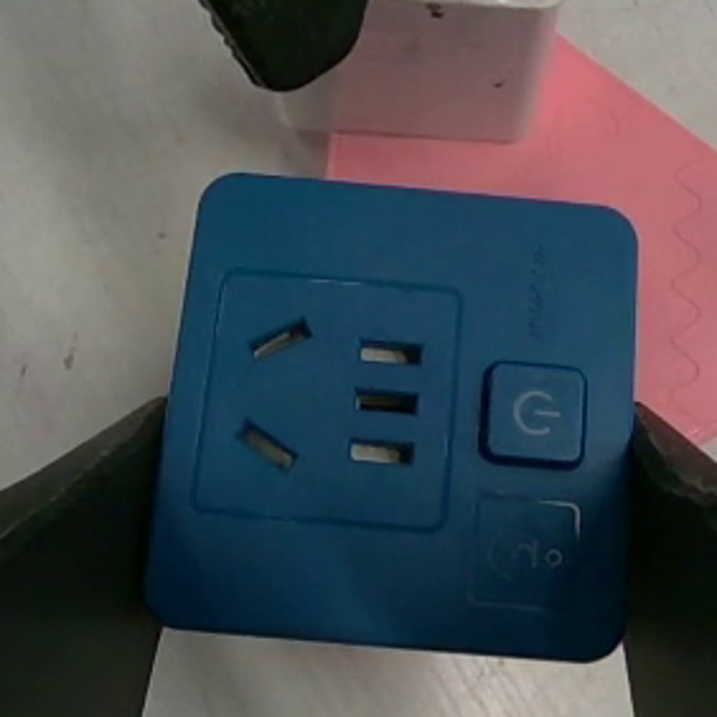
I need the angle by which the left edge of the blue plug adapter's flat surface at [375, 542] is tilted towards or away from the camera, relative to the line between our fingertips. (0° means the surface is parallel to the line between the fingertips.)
Towards by 2°
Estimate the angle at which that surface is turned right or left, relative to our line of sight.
Left by 2°
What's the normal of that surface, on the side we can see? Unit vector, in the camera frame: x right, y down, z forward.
(-0.04, -0.24, -0.97)
